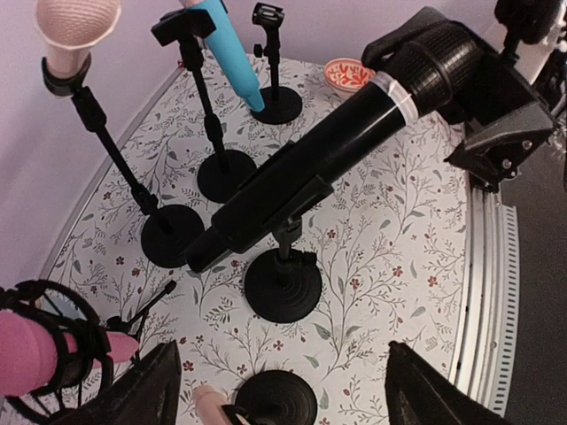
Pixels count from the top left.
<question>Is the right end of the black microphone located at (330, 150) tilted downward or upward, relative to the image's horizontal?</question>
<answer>Up</answer>
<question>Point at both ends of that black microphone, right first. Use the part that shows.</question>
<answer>(472, 35) and (191, 268)</answer>
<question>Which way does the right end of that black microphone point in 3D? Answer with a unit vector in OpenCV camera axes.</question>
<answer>(0.75, -0.62, -0.23)</answer>
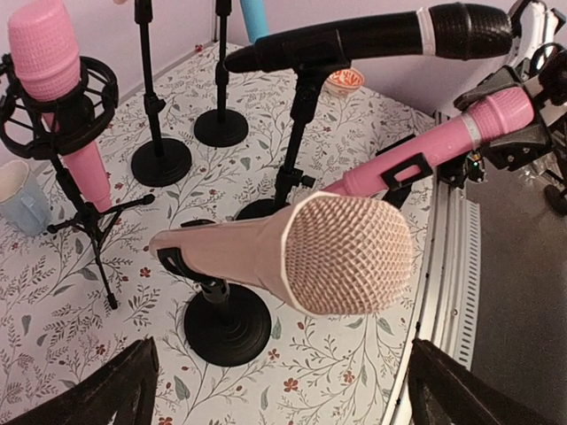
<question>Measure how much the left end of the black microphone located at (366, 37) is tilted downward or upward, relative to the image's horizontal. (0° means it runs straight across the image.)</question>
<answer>Down by 7 deg</answer>
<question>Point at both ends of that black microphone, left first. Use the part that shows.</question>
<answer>(225, 66) and (512, 32)</answer>
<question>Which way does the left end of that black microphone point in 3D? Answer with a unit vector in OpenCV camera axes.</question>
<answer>(-0.91, -0.01, 0.42)</answer>
